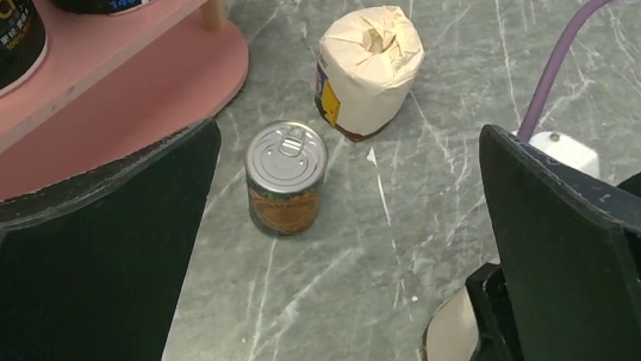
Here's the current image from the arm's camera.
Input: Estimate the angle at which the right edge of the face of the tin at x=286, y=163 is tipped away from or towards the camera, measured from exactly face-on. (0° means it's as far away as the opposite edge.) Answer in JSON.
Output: {"direction": "away", "degrees": 2}
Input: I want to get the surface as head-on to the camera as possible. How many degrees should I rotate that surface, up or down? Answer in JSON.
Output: {"turn": "down", "degrees": 28}
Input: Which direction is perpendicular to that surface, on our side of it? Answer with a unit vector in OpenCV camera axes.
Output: x=0.09, y=-0.43, z=-0.90
